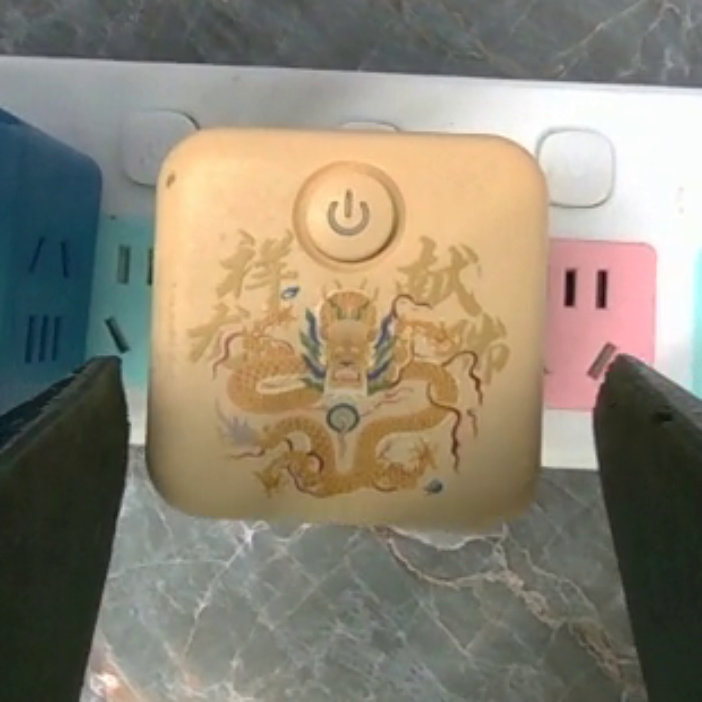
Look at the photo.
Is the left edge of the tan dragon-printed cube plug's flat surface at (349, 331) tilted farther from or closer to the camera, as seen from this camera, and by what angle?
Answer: 2° farther
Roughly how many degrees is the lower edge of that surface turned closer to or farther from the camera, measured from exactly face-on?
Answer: 2° farther
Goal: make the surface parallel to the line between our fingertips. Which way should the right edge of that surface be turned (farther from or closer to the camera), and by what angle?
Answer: Turn it 1° farther from the camera
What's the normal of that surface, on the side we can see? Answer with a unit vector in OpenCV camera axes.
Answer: (-0.04, 0.05, -1.00)
